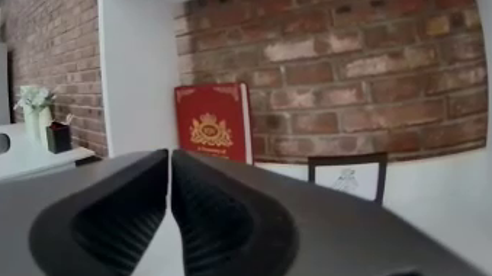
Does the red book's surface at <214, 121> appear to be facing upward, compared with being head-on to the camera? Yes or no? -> no
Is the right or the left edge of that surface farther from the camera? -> left
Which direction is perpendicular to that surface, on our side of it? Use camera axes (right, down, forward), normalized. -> (-0.35, 0.31, -0.88)
